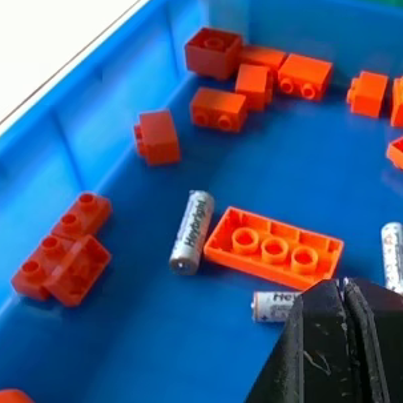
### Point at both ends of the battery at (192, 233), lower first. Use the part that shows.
(180, 274) and (205, 191)

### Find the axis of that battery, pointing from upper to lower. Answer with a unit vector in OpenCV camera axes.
[-0.22, 0.71, -0.67]

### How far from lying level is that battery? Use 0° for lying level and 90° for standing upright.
2°

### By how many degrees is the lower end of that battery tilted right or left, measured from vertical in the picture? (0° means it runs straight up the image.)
left by 17°

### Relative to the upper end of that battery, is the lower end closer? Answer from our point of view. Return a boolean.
true

